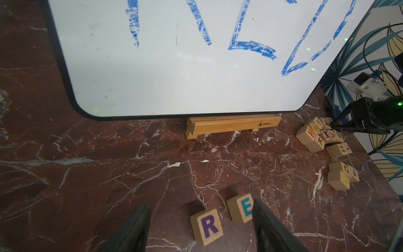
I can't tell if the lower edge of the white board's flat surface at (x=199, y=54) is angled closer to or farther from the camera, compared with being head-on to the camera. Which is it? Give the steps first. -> Normal (right, down, forward): x=0.40, y=0.61, z=-0.69
Result: Farther.
